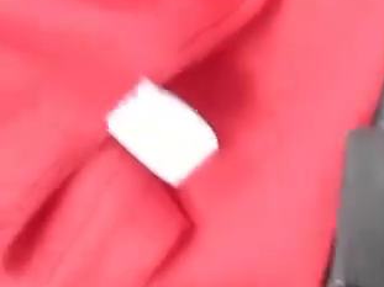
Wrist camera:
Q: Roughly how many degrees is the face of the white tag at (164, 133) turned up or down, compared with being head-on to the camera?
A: down by 24°
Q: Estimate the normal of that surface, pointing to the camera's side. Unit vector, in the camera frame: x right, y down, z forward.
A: [-0.30, 0.40, -0.87]
